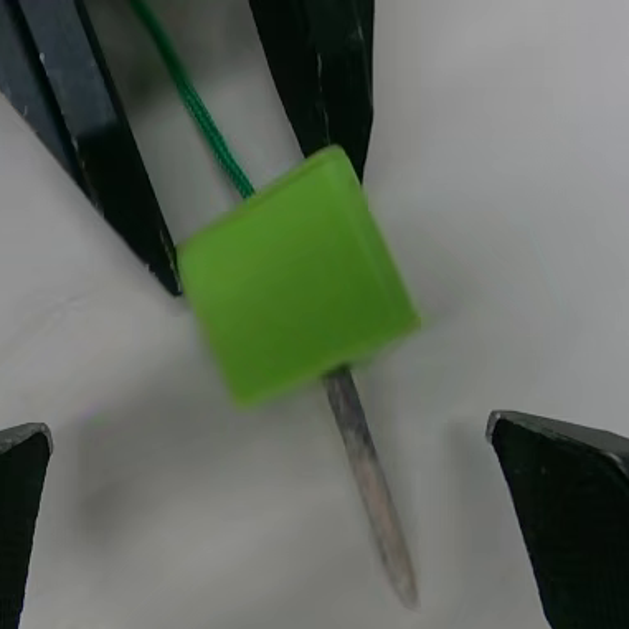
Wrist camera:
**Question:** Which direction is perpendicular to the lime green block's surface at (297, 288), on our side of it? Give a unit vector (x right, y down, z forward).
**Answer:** (-0.34, 0.08, -0.94)

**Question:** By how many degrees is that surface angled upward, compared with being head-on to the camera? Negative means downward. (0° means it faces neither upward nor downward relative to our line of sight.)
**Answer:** -3

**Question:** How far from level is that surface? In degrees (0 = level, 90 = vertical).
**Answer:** 35 degrees

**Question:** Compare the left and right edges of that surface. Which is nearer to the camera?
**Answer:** The right edge

